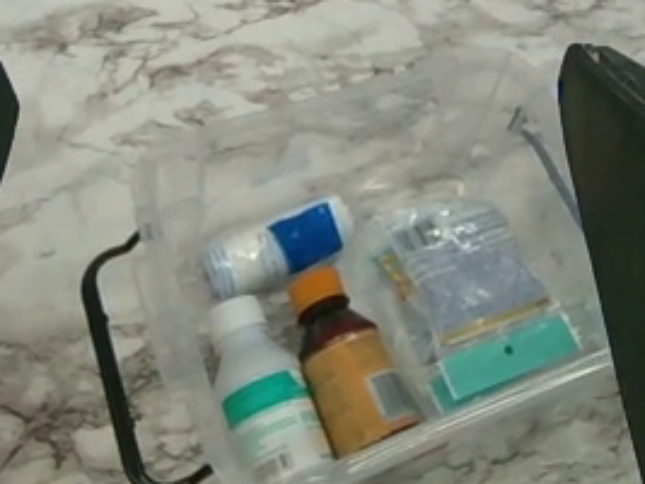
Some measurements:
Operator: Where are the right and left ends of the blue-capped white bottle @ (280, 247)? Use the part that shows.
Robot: (351, 215) and (208, 279)
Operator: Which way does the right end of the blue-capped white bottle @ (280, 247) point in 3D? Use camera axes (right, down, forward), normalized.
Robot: x=0.89, y=-0.38, z=0.24
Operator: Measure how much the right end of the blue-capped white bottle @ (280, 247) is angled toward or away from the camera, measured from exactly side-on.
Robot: 11 degrees away.
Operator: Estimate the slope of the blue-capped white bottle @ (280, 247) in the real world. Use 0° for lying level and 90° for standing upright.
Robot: 3 degrees.
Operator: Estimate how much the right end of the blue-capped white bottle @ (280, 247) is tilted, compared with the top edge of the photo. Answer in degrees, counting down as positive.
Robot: -24
